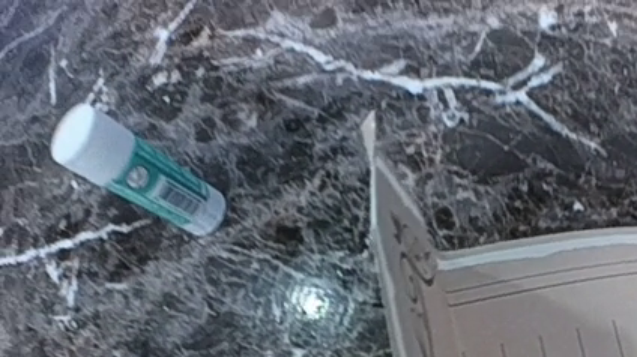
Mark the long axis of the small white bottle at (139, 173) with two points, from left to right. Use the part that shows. (58, 124) and (221, 222)
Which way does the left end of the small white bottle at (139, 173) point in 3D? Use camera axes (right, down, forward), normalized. [-0.42, -0.43, -0.80]
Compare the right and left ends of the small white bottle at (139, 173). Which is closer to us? left
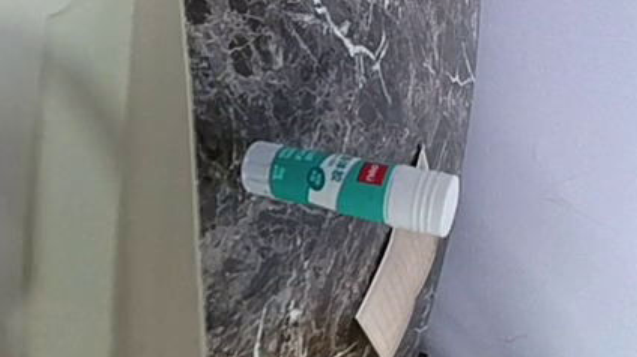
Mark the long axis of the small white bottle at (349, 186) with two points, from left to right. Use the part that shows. (242, 166) and (456, 208)
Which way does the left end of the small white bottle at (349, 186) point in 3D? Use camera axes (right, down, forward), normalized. [-0.89, -0.17, 0.43]
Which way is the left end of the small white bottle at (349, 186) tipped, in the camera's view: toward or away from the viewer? away
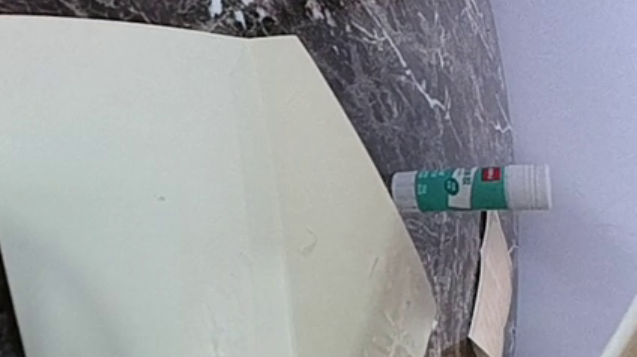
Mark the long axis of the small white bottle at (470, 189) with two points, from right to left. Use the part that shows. (550, 189) and (391, 192)
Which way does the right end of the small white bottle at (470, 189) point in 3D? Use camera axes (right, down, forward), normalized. [0.86, -0.08, -0.50]
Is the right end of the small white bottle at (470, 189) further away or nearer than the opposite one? nearer
